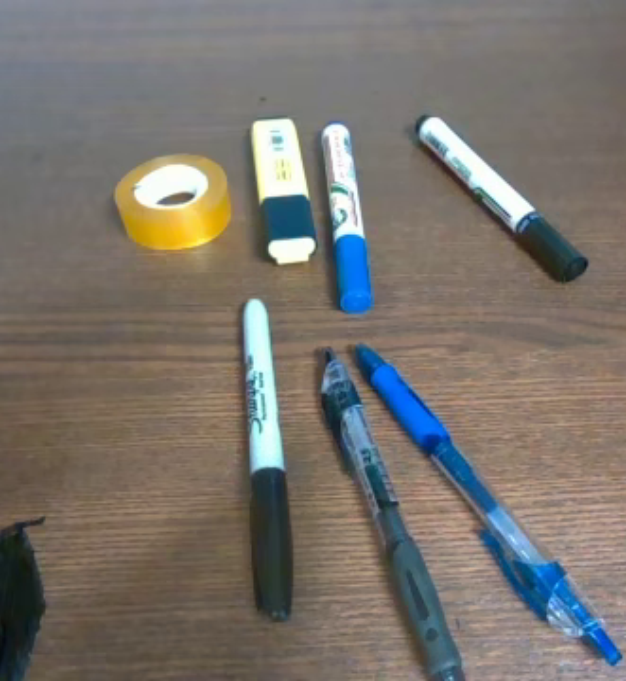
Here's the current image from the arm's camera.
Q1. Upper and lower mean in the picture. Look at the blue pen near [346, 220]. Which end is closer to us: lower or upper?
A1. Lower.

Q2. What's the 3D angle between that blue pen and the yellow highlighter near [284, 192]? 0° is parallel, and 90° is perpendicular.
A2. 5°.

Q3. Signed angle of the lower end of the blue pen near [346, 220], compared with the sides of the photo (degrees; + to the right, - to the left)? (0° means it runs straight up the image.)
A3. 7

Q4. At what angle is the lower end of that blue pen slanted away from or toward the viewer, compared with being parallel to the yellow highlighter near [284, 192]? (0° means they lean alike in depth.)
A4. Away by 1°.

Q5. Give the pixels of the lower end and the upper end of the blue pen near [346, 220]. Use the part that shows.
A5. [357, 313] and [334, 123]

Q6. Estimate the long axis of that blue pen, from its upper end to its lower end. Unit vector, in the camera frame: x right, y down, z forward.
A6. x=0.05, y=0.79, z=-0.61

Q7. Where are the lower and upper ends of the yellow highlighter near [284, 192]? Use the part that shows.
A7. [296, 263] and [272, 118]

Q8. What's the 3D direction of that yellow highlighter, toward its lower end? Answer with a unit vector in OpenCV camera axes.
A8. x=0.13, y=0.76, z=-0.64

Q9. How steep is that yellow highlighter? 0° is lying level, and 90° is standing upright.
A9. 1°.

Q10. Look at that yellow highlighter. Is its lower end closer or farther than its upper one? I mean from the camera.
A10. Closer.

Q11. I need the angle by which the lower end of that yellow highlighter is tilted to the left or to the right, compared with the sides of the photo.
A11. Right by 9°.

